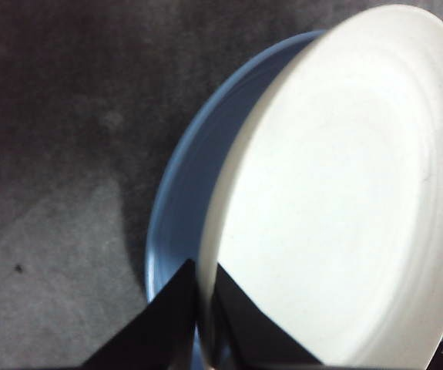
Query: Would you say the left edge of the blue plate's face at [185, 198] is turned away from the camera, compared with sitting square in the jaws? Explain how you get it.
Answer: Normal (right, down, forward): (0.48, 0.19, -0.86)
Line between the fingertips: (1.00, -0.01, 0.05)
Result: Nope
